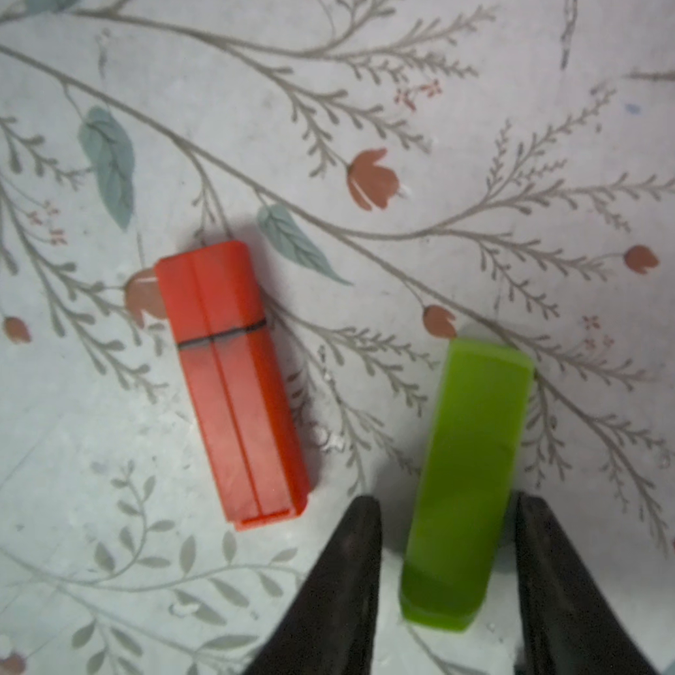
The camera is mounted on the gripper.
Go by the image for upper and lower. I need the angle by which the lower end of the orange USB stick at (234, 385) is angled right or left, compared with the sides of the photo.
Right by 16°.
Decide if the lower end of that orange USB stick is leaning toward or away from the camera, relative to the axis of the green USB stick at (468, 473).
Toward the camera.
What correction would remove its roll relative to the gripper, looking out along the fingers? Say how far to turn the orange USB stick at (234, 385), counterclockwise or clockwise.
Turn it clockwise by 15°.
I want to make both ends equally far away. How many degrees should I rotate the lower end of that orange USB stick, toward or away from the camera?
Turn it toward the camera by 12°.
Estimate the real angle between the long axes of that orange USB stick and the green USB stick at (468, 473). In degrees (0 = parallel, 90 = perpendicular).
25°.
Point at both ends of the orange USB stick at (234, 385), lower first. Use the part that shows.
(275, 527) and (195, 249)
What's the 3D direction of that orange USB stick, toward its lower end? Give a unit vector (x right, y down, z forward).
[0.27, 0.95, 0.16]
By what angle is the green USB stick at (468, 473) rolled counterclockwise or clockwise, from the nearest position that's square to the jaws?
Clockwise by 12°.
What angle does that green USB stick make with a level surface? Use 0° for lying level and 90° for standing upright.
1°.
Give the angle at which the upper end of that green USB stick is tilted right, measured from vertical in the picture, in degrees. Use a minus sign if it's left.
11
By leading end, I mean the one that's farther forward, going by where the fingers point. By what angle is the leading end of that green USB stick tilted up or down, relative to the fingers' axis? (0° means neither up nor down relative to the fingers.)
Up by 68°.
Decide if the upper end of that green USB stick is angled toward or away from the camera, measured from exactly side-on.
Toward the camera.
